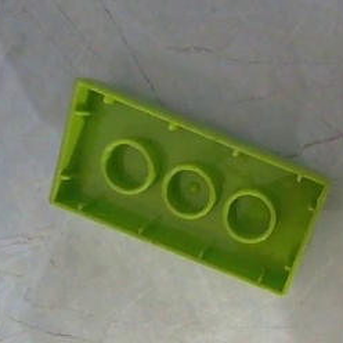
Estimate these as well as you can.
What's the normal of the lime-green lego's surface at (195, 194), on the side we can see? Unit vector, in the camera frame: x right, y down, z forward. x=-0.33, y=0.12, z=-0.94
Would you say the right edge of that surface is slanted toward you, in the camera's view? Yep.
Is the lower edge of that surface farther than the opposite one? Yep.
